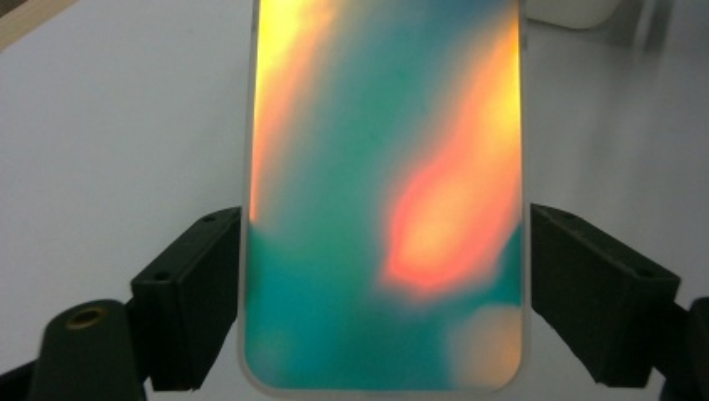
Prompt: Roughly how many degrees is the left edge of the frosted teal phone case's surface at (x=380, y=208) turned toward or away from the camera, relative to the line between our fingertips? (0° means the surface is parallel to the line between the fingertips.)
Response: 1 degree away

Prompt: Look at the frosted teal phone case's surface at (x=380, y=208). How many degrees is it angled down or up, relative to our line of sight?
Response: 3 degrees up

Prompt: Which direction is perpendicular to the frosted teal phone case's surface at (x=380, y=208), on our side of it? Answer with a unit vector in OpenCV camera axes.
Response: x=-0.01, y=-0.08, z=-1.00

